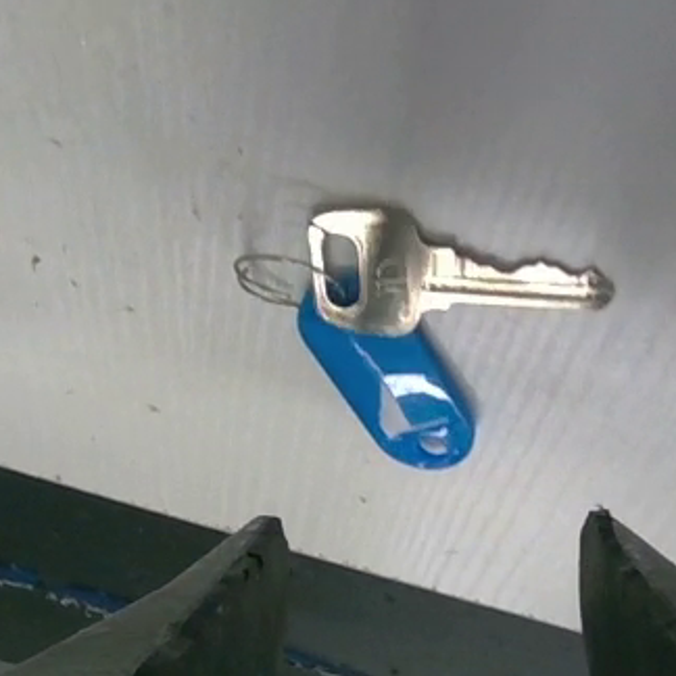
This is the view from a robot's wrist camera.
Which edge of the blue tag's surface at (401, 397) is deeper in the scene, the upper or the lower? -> lower
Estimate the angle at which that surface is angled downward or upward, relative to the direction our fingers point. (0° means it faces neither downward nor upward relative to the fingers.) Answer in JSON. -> {"direction": "up", "degrees": 9}
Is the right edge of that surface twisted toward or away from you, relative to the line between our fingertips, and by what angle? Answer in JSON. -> {"direction": "toward", "degrees": 7}
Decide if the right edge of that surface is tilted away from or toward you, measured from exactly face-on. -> toward
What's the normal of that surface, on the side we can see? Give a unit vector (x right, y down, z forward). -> x=-0.20, y=0.59, z=-0.78
